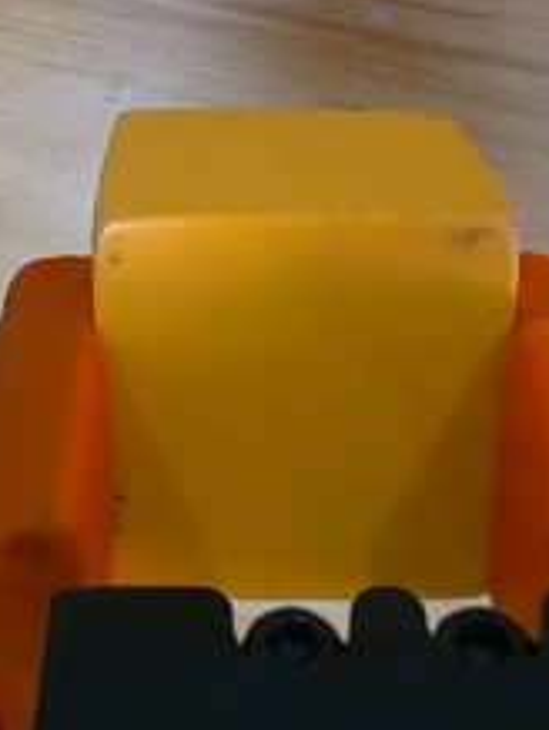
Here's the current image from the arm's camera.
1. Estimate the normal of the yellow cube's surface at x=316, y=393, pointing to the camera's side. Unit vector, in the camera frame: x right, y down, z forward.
(0.01, 0.43, -0.90)
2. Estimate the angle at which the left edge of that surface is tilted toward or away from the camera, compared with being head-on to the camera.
toward by 3°
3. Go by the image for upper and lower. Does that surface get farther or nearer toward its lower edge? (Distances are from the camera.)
farther
